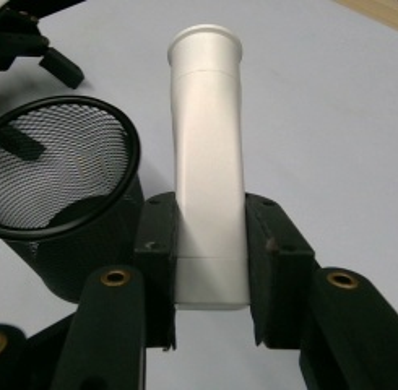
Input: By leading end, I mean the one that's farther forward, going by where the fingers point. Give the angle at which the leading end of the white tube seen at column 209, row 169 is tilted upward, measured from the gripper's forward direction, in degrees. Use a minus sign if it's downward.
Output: 51
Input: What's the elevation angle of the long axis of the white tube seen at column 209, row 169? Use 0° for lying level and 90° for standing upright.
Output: 13°.
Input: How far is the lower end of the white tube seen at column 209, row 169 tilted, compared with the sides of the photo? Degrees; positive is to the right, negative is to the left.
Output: 1
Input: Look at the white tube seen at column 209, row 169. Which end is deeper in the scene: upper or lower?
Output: The upper end.
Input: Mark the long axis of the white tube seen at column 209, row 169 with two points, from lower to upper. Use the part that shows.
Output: column 212, row 308 and column 206, row 24
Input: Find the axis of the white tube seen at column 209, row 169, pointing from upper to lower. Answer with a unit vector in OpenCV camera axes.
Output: (0.01, 0.93, -0.36)
